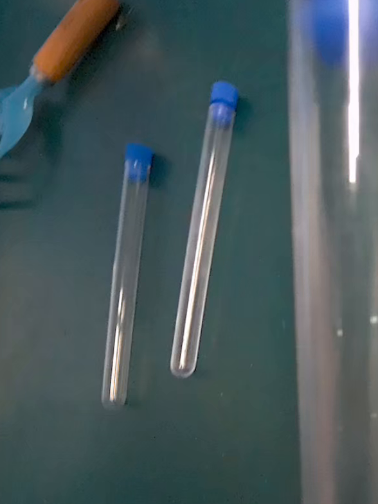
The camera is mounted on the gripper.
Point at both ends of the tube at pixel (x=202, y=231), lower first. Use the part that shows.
(x=180, y=377) and (x=225, y=82)
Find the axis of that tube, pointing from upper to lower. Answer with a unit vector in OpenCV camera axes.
(-0.16, 0.98, -0.13)
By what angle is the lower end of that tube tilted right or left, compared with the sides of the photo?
Left by 9 deg
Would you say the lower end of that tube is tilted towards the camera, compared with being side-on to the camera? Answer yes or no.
Yes
